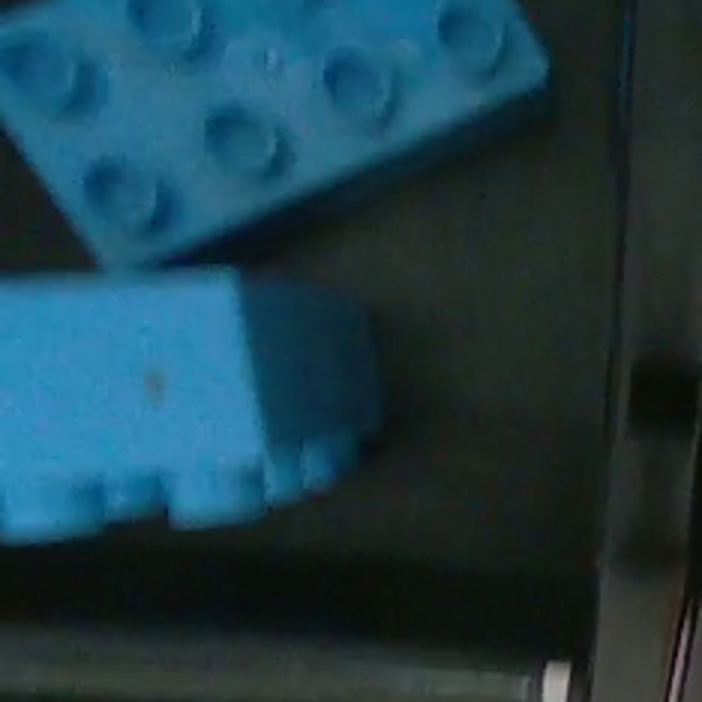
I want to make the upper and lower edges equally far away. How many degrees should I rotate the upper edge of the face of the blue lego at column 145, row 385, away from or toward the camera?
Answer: Turn it 2° away from the camera
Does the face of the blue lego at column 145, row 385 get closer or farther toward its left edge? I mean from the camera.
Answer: Farther
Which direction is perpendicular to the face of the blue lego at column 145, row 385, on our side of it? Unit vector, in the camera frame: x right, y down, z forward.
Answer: (-0.18, 0.00, -0.98)
